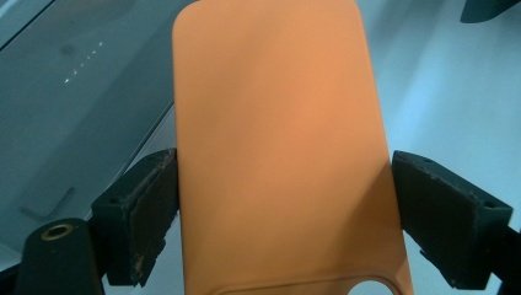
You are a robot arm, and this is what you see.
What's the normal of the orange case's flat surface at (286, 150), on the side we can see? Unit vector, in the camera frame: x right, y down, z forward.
x=-0.02, y=-0.18, z=-0.98
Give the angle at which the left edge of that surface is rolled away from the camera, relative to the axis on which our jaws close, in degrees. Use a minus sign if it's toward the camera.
1
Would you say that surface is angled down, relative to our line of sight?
no
